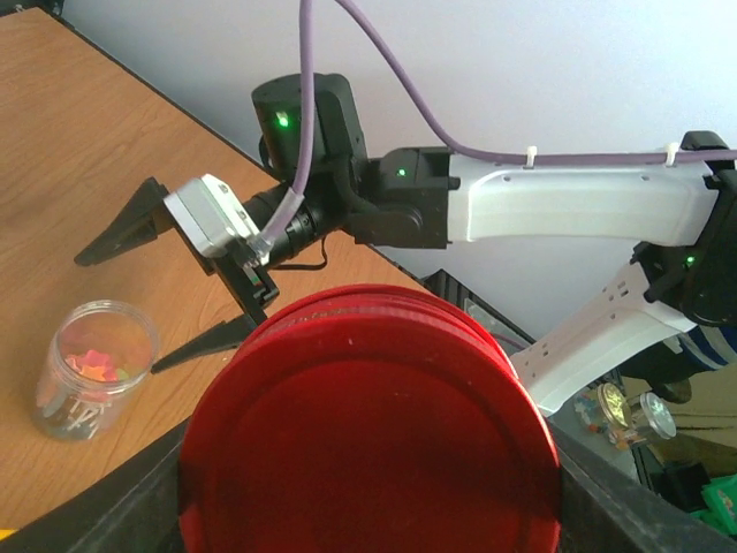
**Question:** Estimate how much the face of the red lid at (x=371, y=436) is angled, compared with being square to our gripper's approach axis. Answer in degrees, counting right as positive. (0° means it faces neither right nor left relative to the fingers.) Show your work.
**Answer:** Normal (right, down, forward): [-0.06, 0.17, -0.98]
Fingers: [0.00, -0.41, 0.91]
Result: -4

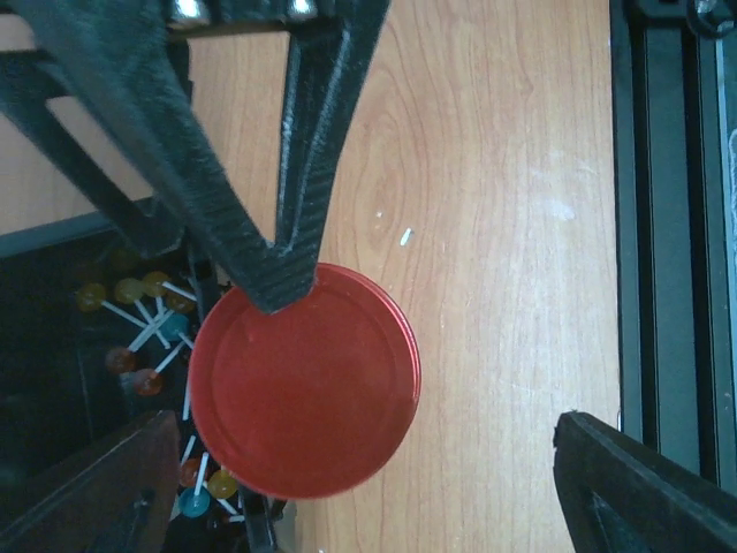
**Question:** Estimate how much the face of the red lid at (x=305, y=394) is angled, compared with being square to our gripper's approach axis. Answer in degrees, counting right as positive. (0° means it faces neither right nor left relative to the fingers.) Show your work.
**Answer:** Normal (right, down, forward): [-0.05, -0.10, -0.99]
Fingers: [0.00, -0.41, 0.91]
Result: -3

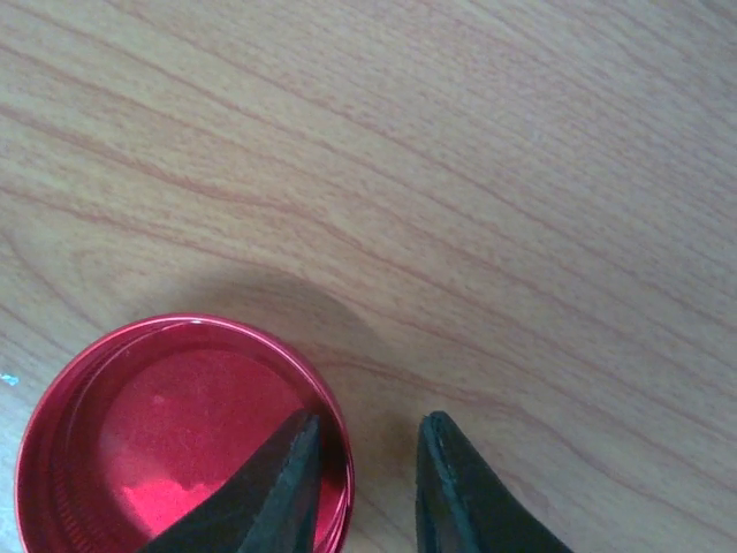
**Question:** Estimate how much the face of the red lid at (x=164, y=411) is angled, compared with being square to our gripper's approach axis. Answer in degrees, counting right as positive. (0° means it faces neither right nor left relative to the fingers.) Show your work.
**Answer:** Normal (right, down, forward): [0.05, 0.07, -1.00]
Fingers: [0.02, -0.44, 0.90]
Result: 4

